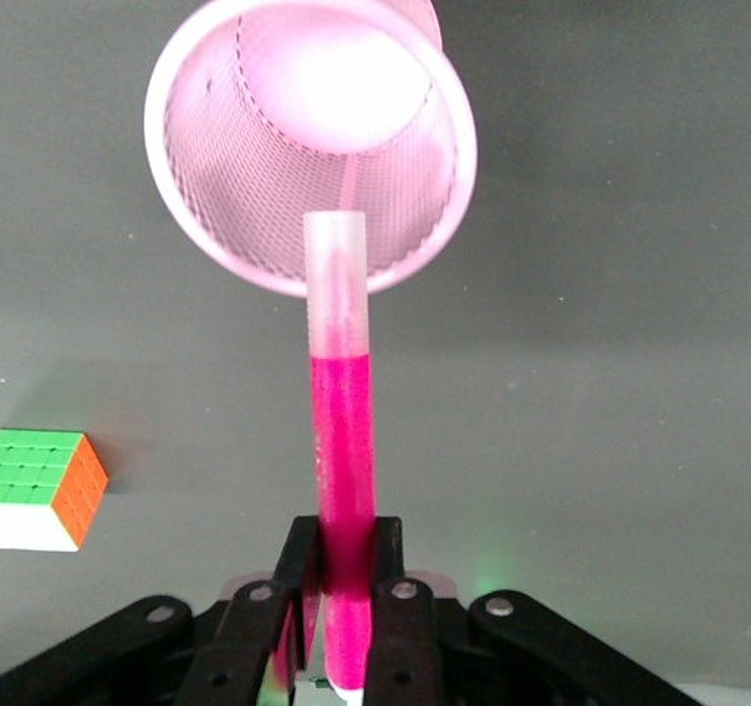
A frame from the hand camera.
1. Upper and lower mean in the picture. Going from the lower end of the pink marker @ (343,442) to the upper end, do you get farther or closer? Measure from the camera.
closer
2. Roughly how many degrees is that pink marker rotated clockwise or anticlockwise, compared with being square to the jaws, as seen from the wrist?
0 degrees
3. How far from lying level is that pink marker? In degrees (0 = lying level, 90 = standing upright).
35 degrees
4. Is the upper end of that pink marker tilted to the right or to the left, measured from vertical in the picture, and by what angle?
2 degrees to the left
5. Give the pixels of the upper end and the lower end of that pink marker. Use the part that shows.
(335,211) and (352,700)
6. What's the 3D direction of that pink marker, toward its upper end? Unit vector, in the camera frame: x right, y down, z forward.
x=-0.02, y=-0.99, z=-0.15
